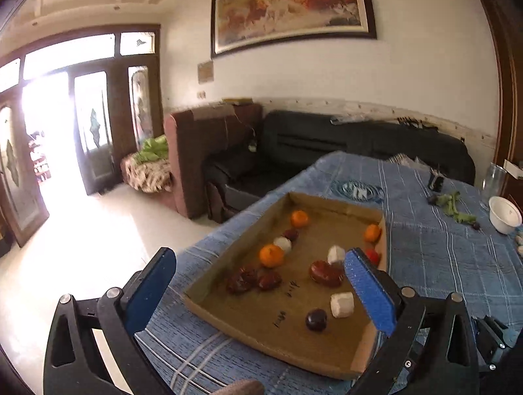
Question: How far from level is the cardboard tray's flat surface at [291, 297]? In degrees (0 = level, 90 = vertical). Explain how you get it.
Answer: Normal (right, down, forward): [-0.01, -0.88, -0.48]
Up: [-0.01, -0.88, -0.48]
Result: 0 degrees.

